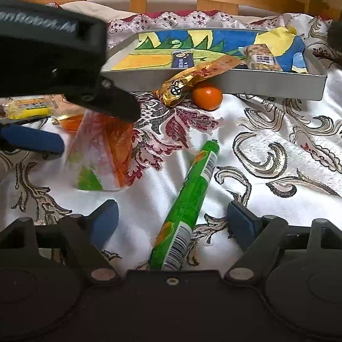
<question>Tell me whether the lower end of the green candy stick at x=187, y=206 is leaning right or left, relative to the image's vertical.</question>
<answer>Left</answer>
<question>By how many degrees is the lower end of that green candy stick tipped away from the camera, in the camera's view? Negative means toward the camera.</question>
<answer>-48</answer>
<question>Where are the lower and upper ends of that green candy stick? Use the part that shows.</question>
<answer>x=160, y=272 and x=213, y=139</answer>
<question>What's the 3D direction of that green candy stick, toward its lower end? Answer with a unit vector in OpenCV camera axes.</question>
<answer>x=-0.32, y=0.58, z=-0.75</answer>
